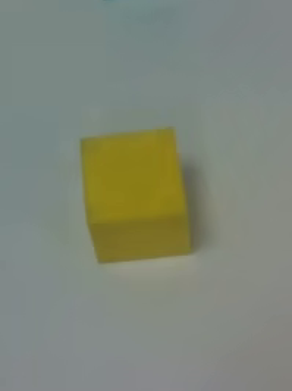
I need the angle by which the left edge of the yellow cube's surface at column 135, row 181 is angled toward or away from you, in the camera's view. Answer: away by 5°
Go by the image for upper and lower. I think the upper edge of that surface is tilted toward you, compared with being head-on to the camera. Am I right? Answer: no
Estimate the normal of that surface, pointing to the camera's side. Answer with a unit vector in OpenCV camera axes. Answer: x=-0.07, y=-0.44, z=-0.90
